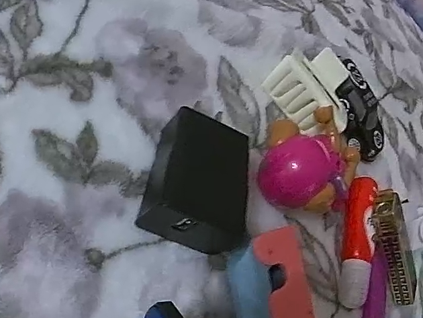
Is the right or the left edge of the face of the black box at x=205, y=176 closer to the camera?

The left edge.

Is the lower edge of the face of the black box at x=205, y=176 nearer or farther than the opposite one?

Nearer.

